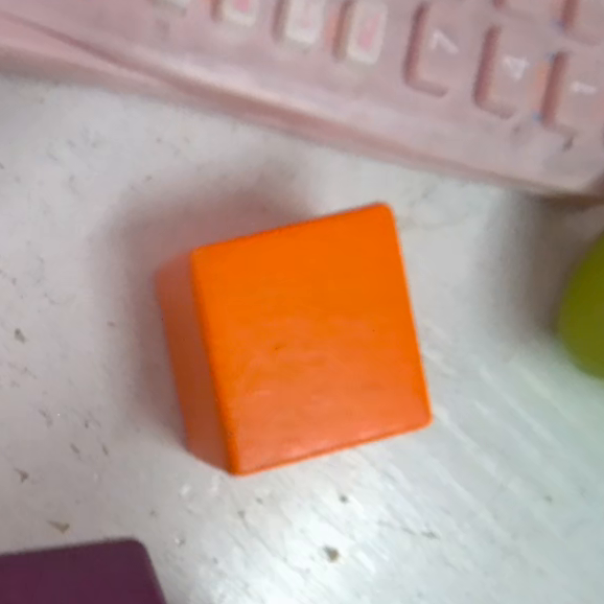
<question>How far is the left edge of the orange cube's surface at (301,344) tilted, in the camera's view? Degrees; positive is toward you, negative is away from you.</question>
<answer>25</answer>
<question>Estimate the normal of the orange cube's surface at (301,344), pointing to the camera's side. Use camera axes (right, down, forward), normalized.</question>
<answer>(0.42, -0.07, -0.91)</answer>
